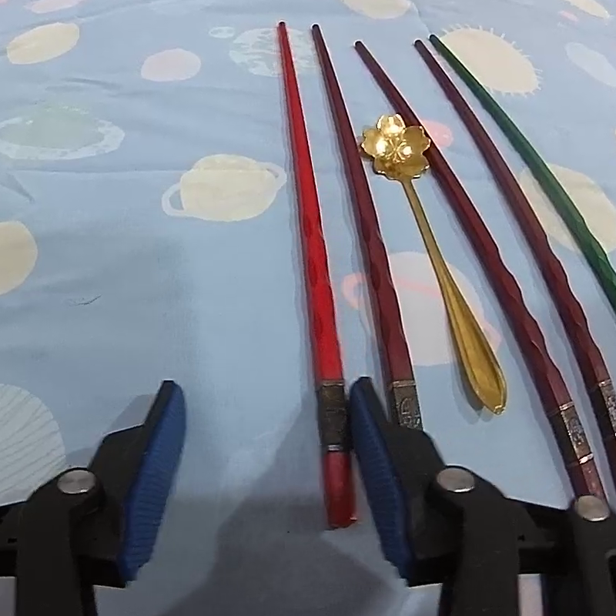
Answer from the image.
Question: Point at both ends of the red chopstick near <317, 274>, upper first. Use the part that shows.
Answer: <280, 22> and <343, 527>

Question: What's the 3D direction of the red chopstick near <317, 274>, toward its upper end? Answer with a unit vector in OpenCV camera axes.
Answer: [-0.09, -0.88, 0.46]

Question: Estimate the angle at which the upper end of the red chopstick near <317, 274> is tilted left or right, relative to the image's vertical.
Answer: 7° left

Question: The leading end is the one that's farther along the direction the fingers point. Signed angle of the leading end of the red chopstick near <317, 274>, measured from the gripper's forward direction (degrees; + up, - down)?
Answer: 42

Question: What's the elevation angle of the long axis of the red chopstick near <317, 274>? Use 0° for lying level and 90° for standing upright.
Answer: 0°

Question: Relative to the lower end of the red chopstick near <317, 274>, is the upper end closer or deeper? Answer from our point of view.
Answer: deeper

